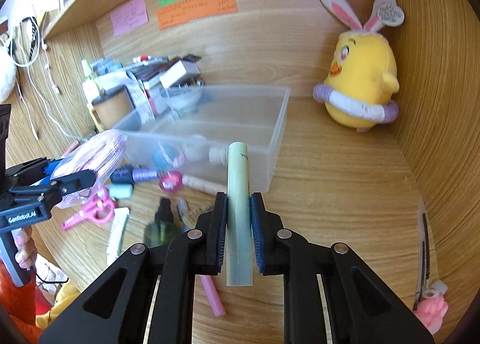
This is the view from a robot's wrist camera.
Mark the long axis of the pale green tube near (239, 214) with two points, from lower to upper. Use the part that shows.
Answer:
(240, 286) and (237, 141)
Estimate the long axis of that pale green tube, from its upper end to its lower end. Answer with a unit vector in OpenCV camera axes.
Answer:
x=0.03, y=0.83, z=-0.56
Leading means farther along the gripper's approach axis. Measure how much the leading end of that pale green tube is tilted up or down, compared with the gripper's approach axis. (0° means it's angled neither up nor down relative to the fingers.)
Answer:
35° up
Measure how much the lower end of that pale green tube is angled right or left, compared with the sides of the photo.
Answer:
1° right
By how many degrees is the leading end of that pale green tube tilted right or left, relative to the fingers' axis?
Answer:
1° left
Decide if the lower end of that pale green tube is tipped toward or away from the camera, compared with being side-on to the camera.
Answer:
Toward the camera
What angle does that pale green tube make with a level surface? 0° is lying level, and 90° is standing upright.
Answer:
10°
